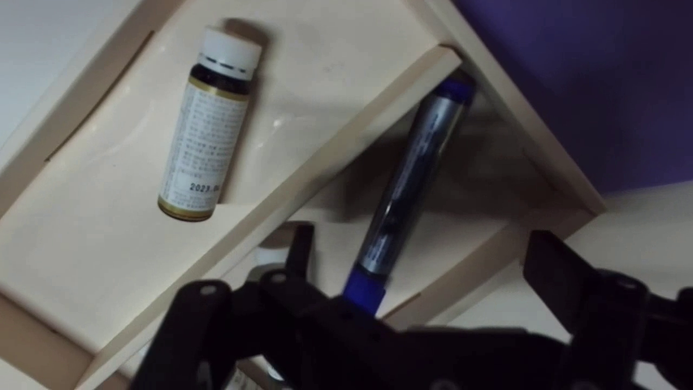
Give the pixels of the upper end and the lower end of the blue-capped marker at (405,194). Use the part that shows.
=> (456,77) and (356,307)
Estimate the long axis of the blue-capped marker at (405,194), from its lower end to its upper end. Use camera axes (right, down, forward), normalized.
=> [0.34, -0.88, -0.33]
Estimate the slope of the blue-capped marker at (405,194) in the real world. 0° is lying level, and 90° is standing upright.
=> 0 deg
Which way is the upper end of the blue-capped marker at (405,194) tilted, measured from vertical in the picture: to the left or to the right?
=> right
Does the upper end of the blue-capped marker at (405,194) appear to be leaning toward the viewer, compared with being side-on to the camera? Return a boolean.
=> true
